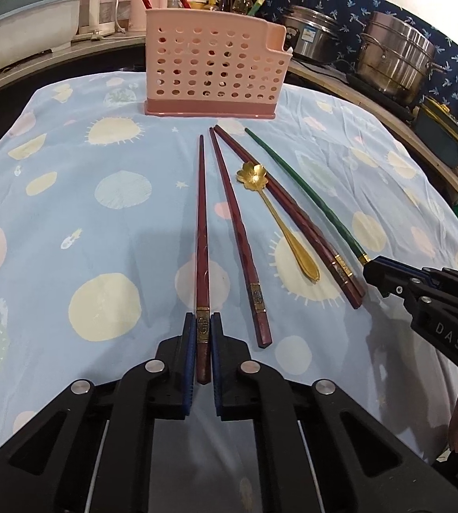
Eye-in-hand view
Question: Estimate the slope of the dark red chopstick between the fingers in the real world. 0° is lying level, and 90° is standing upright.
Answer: 4 degrees

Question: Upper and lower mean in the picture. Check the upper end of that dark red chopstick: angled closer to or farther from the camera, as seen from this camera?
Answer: Farther from the camera

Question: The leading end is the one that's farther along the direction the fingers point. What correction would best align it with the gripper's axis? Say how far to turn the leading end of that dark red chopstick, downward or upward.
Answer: Turn it 39 degrees downward

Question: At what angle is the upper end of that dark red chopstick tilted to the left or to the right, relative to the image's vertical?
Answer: 1 degree to the left

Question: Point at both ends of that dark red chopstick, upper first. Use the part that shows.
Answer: (200, 135) and (203, 384)

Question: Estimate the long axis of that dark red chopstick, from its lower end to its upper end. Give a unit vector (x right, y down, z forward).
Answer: (-0.07, -0.81, 0.58)

